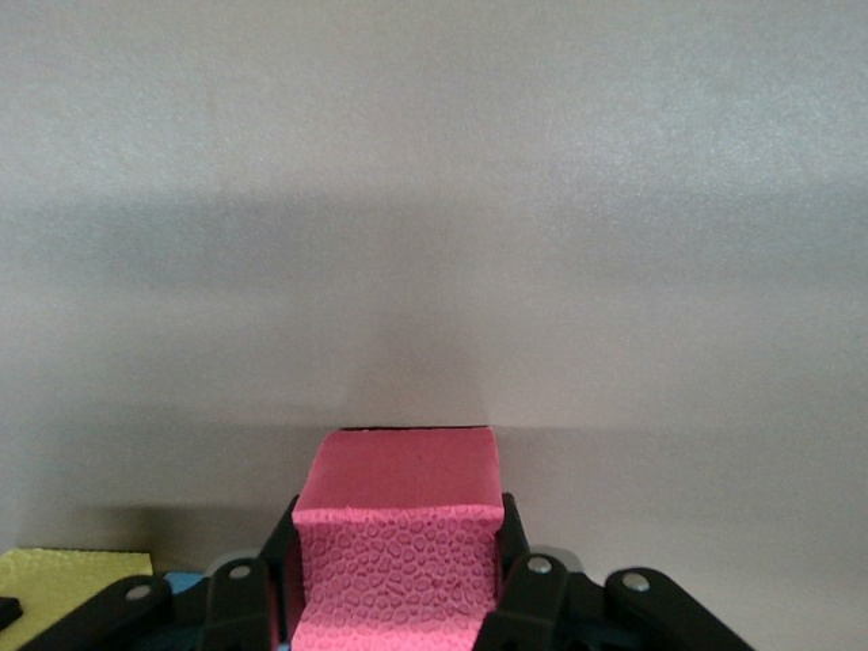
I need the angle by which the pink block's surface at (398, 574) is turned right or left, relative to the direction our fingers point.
1° right.
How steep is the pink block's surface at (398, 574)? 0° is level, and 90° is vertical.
15°.
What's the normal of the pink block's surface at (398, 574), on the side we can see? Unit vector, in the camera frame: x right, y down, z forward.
(0.01, 0.00, -1.00)
